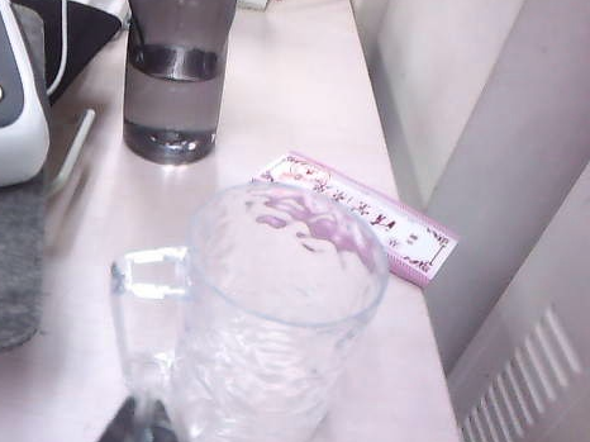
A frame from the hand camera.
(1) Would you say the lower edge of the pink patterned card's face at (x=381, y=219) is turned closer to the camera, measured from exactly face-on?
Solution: yes
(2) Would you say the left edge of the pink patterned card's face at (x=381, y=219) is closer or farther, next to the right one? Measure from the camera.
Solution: closer
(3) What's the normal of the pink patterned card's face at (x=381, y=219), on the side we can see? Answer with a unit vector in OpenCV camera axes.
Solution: x=0.23, y=-0.73, z=-0.64
